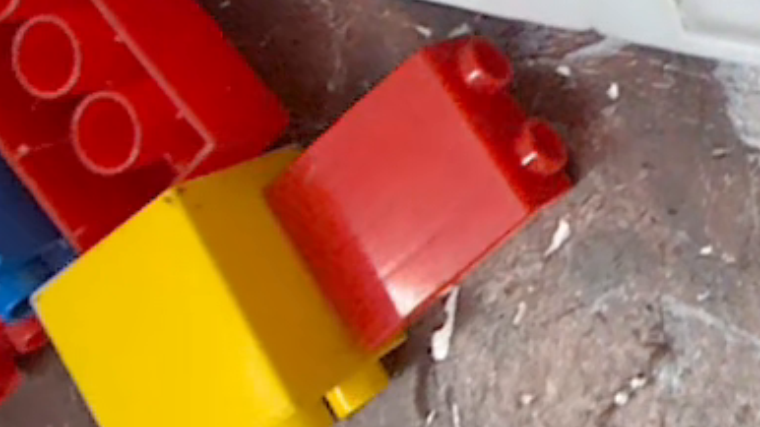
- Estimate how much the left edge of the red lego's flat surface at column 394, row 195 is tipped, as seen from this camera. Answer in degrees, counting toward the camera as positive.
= -33
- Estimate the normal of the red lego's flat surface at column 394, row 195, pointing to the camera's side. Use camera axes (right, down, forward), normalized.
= (-0.53, 0.24, -0.81)
